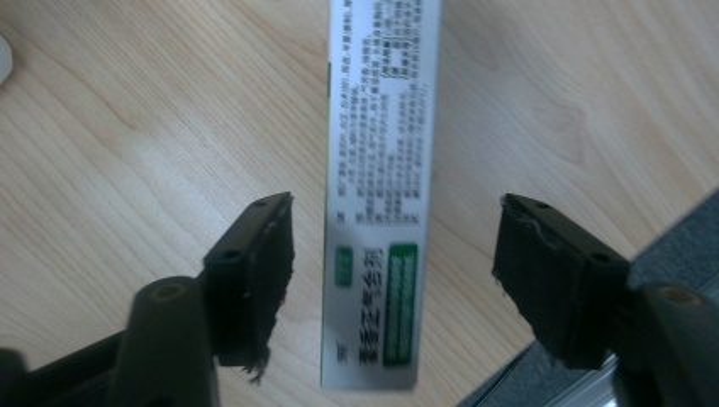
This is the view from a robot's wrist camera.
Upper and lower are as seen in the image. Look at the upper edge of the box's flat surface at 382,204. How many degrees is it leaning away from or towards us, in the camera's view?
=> 8 degrees towards us.
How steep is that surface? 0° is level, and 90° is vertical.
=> 1 degree.
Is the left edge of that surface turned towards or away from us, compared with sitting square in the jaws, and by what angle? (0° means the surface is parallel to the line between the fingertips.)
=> 2 degrees towards us.
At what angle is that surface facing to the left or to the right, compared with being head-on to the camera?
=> 6 degrees to the right.
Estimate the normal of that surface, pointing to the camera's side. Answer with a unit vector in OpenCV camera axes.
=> x=0.04, y=0.14, z=-0.99
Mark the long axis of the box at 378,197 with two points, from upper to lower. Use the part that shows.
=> 387,0 and 369,392
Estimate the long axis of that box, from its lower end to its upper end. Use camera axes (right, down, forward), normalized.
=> x=0.04, y=-0.99, z=-0.14
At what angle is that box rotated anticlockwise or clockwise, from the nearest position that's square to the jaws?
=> 2 degrees clockwise.
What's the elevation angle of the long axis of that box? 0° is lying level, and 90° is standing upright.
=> 1 degree.
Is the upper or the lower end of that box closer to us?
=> The upper end.
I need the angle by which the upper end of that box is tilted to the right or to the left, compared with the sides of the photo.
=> 3 degrees to the right.
